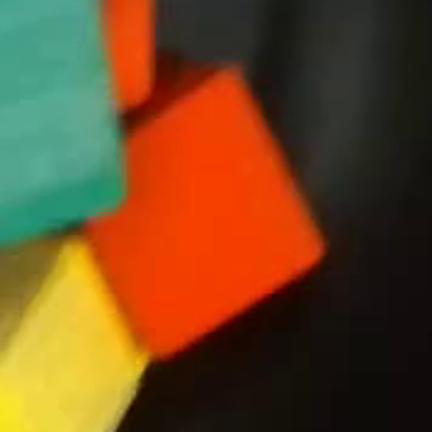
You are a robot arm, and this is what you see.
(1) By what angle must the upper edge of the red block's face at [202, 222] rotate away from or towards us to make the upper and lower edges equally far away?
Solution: Turn it 10° away from us.
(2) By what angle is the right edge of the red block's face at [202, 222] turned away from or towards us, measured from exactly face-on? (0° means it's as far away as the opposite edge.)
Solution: 19° away.
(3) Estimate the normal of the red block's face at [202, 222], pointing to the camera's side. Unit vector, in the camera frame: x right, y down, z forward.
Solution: (0.33, 0.17, -0.93)
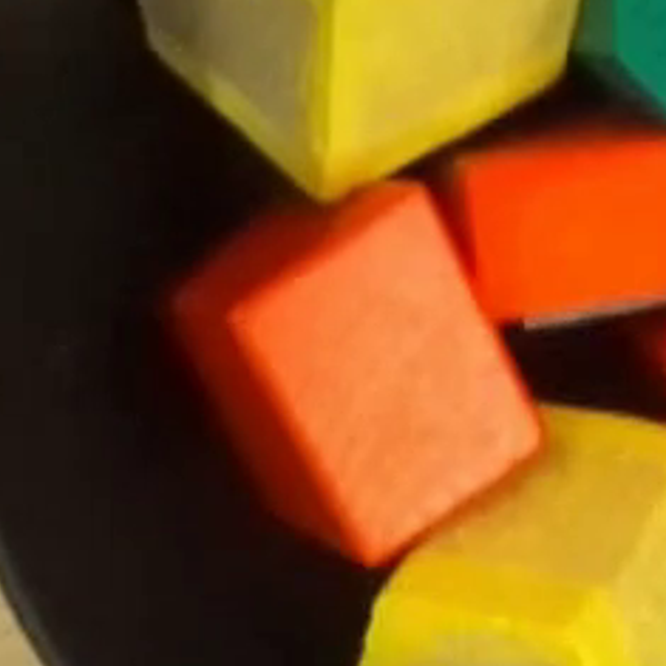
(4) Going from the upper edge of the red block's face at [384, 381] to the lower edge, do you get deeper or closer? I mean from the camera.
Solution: Deeper.
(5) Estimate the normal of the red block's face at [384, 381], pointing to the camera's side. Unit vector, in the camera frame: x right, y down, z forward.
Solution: (0.30, 0.12, -0.95)
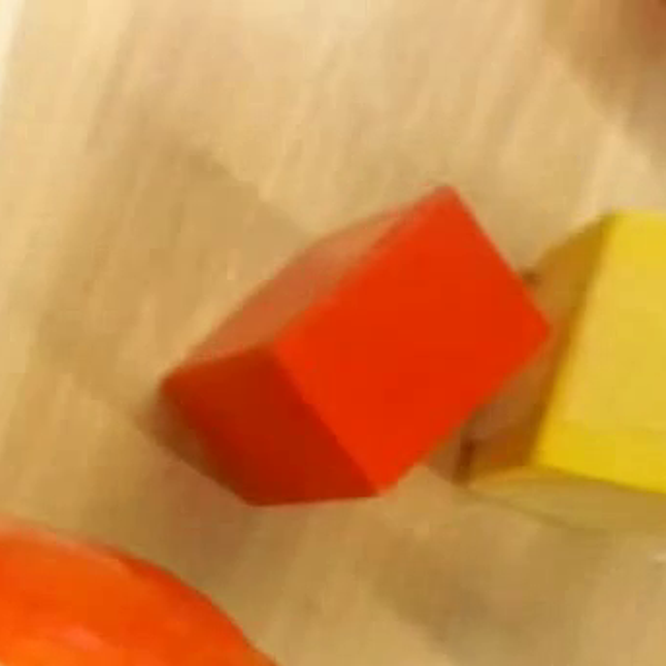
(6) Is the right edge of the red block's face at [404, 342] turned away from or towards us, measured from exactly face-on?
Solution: Away.
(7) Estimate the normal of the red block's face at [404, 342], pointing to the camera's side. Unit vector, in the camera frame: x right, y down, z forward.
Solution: (0.53, -0.11, -0.84)
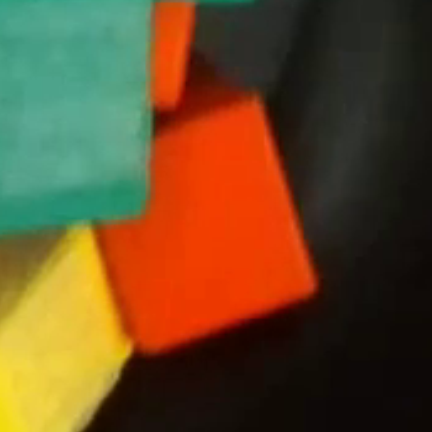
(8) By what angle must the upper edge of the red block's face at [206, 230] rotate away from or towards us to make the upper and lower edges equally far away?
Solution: Turn it 18° away from us.
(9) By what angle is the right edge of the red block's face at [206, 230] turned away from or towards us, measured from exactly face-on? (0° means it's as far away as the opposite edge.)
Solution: 18° away.
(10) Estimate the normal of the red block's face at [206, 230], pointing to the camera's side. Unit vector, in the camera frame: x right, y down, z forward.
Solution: (0.30, 0.29, -0.91)
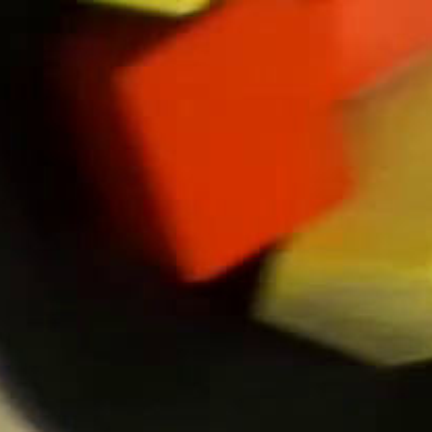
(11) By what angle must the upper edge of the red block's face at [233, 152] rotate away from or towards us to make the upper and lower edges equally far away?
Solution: Turn it 19° away from us.
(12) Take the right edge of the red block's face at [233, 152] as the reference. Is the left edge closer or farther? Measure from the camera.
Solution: Closer.
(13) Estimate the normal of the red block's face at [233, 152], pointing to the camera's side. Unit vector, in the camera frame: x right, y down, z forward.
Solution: (0.42, 0.33, -0.84)
